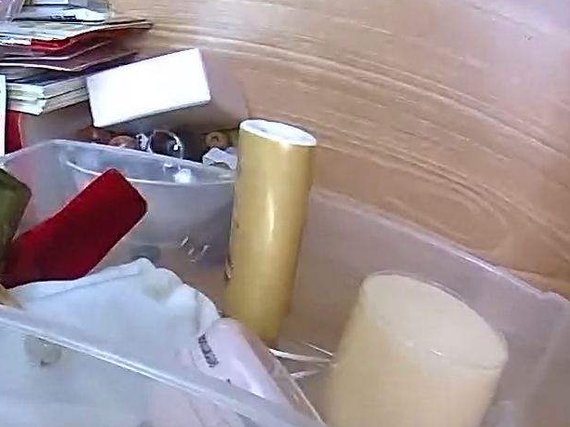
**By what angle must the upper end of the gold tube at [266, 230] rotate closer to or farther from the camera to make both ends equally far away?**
turn it 18° farther from the camera

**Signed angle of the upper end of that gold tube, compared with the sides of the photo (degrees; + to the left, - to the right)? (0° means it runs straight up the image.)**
-7

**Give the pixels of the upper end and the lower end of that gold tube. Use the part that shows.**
[277, 122] and [249, 340]

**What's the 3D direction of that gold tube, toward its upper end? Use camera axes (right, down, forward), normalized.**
x=0.17, y=-0.95, z=-0.25

